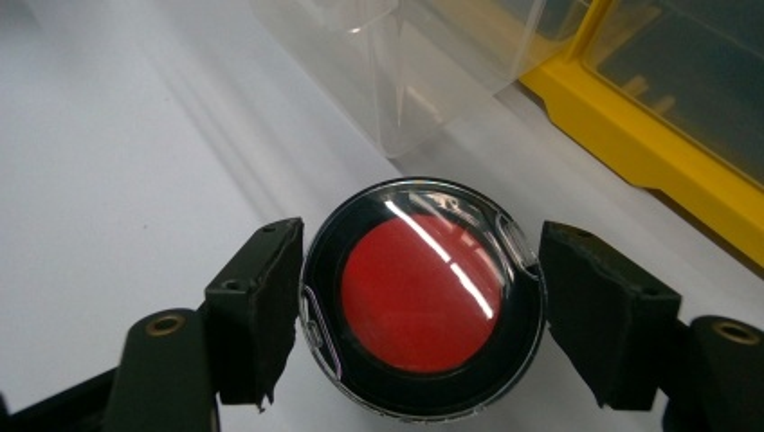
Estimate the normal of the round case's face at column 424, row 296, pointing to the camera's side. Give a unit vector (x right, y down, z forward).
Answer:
[-0.04, -0.37, -0.93]
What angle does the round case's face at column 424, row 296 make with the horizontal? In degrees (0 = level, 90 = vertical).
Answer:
4 degrees.
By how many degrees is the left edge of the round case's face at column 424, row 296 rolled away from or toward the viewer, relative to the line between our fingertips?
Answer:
3 degrees away.
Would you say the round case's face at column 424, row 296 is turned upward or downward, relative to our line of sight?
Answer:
Up.
